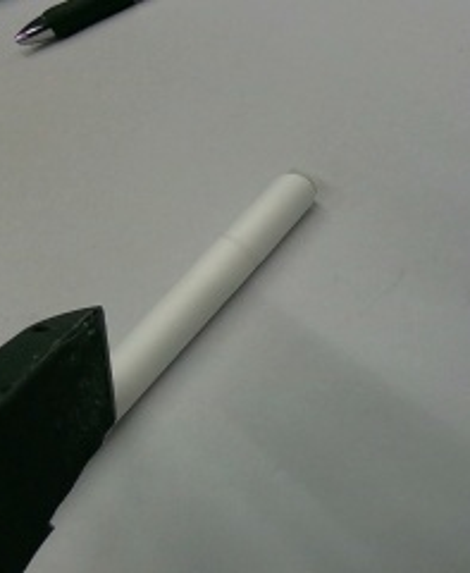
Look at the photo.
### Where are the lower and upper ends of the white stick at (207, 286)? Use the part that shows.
(99, 401) and (308, 179)

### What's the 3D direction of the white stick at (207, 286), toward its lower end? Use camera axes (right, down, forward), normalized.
x=-0.66, y=0.72, z=-0.20

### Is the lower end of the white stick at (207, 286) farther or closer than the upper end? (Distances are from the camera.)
Closer

